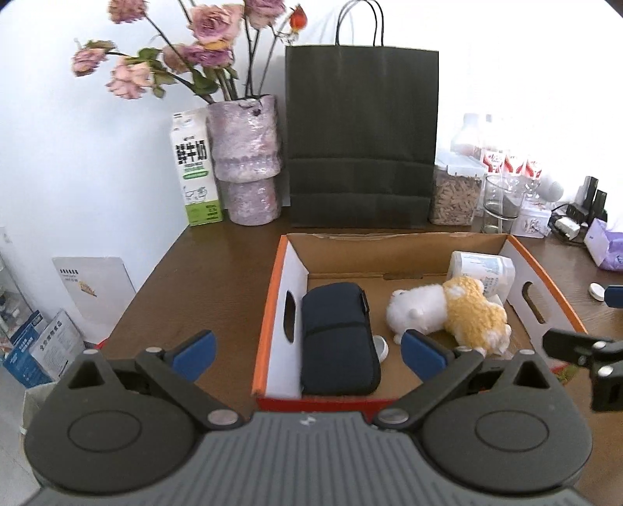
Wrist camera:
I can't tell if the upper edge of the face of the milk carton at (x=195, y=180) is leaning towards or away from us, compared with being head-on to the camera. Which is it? towards us
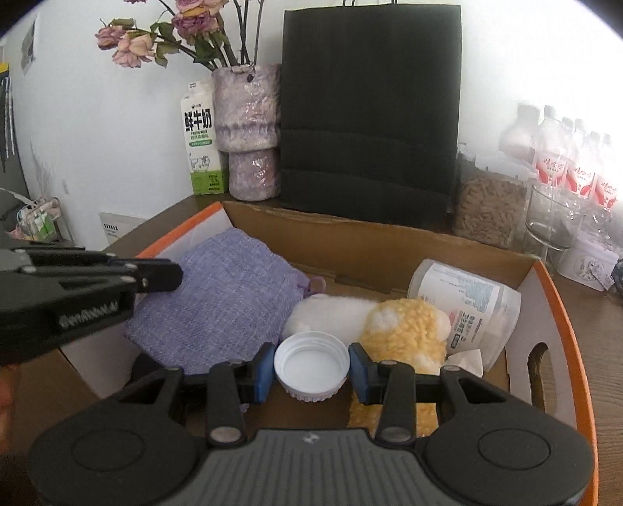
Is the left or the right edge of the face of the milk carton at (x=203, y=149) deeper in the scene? the left edge
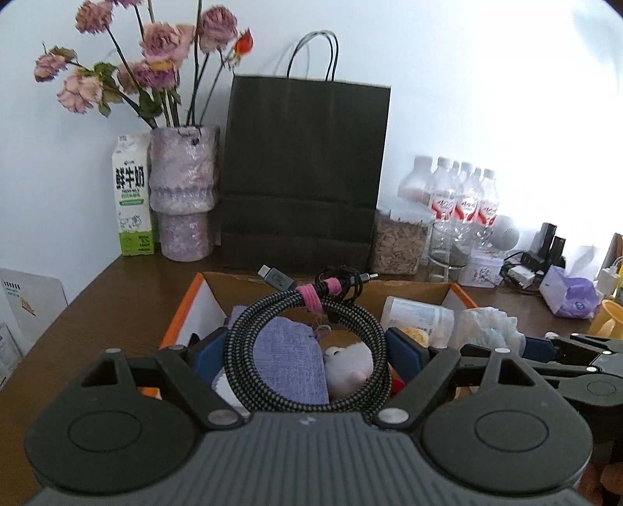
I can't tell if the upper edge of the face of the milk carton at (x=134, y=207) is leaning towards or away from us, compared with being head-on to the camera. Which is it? towards us
